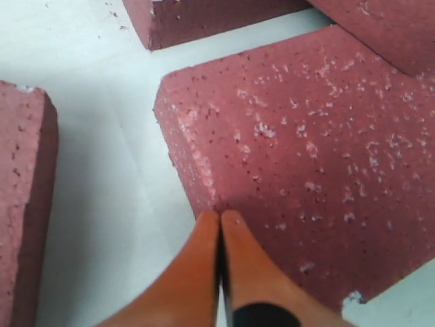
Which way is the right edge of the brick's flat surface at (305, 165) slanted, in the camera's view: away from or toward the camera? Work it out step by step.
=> Normal (right, down, forward): (0.25, -0.20, -0.95)
Result: Away
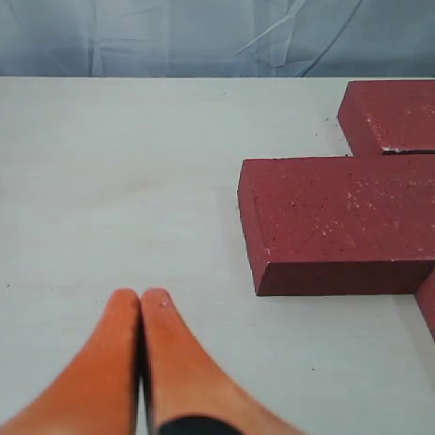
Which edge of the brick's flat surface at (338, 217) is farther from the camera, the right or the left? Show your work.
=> Normal (right, down, forward): (0.09, -0.65, -0.75)
Result: Right
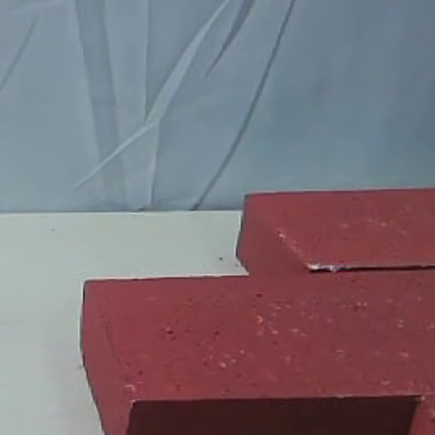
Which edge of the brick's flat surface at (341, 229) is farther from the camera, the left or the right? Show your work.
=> Normal (right, down, forward): (0.09, -0.92, -0.38)
Result: Right
